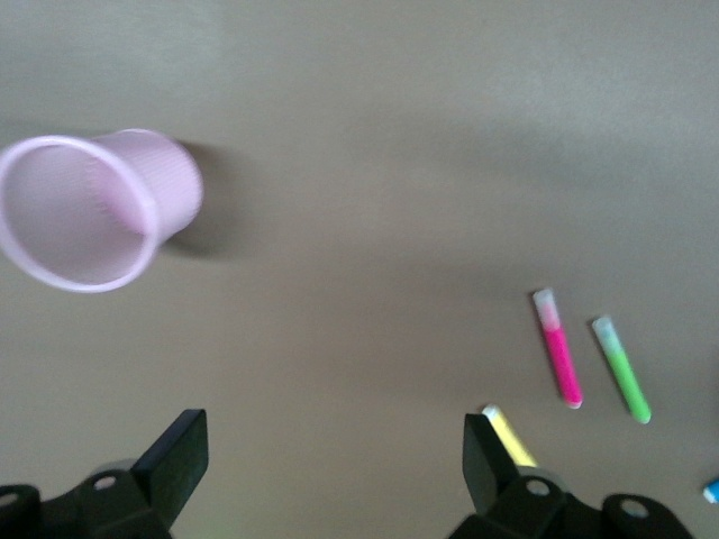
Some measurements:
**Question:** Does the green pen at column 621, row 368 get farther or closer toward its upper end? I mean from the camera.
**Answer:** Closer.

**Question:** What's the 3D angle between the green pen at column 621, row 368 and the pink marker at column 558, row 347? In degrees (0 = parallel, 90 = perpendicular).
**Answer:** 9°.

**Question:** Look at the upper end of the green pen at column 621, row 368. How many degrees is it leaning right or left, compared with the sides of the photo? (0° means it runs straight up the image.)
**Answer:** Left by 24°.

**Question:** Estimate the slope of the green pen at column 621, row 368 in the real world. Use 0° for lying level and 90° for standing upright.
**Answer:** 2°.

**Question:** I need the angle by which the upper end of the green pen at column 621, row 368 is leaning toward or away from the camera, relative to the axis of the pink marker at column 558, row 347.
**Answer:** Toward the camera by 3°.

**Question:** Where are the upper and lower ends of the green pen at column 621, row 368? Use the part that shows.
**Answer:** column 599, row 317 and column 646, row 423

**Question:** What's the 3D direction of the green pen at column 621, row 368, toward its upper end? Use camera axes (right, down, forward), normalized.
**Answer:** [-0.52, -0.79, -0.32]

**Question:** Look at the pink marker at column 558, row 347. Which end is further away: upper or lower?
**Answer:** The lower end.

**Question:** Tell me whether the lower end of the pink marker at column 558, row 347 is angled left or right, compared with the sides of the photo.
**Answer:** Right.

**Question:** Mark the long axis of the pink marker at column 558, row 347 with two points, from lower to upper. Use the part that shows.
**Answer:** column 575, row 408 and column 541, row 289

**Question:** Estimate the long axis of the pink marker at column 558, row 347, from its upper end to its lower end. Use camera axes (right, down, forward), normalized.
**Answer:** [0.39, 0.86, 0.33]

